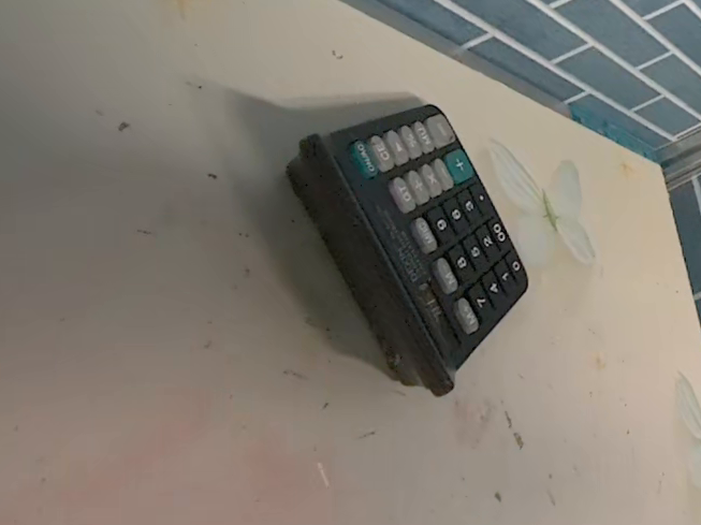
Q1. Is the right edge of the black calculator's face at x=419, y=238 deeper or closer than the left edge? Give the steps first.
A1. Normal (right, down, forward): [0.76, -0.37, -0.53]
Result: deeper

